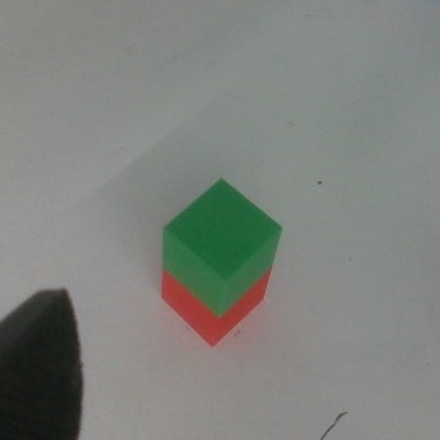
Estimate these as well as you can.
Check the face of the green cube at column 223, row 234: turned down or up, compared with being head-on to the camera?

up

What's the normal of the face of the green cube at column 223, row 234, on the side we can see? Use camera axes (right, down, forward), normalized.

[0.05, -0.42, -0.91]

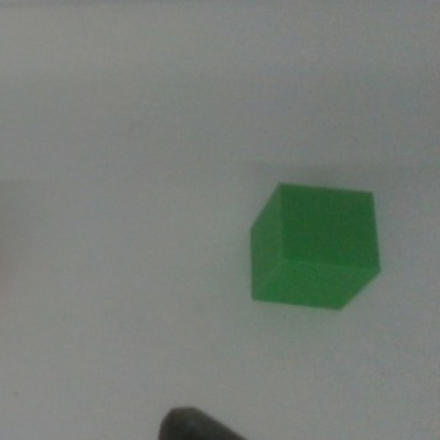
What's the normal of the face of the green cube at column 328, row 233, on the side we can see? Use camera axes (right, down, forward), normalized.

[0.21, -0.54, -0.82]

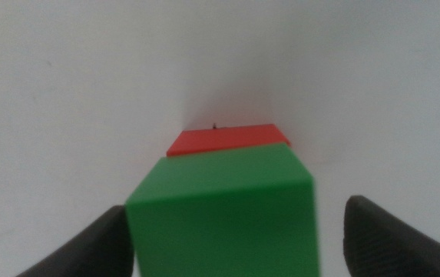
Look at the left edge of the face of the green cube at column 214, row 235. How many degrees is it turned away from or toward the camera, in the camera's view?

3 deg toward the camera

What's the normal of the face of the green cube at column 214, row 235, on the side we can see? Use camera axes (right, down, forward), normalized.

[0.06, 0.04, -1.00]

